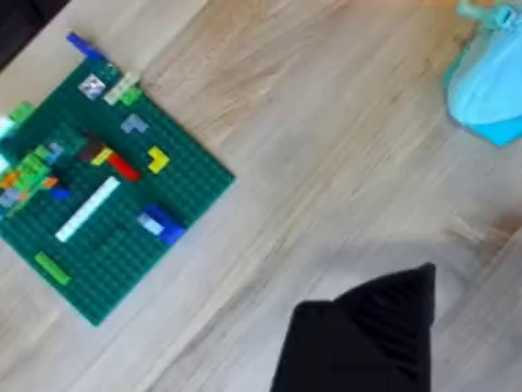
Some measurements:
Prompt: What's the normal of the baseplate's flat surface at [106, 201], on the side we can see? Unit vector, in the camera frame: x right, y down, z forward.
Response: x=-0.32, y=-0.20, z=-0.93

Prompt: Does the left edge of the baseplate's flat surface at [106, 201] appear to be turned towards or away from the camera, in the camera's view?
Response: away

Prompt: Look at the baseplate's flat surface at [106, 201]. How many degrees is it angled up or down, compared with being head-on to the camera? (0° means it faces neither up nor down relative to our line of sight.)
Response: up by 12 deg

